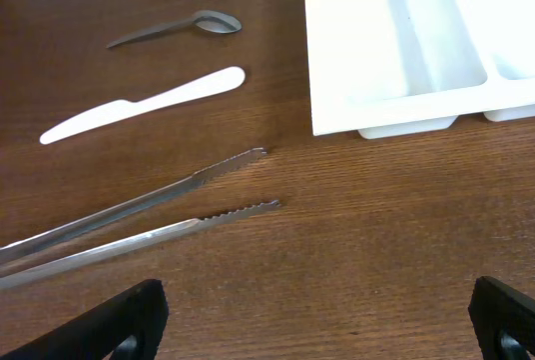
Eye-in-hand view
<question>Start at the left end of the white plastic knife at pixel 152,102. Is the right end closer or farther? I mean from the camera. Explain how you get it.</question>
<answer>Ends: right 245,75; left 37,136
Axis, left to right (right, down, forward): [0.94, -0.26, -0.21]
Result: Closer</answer>
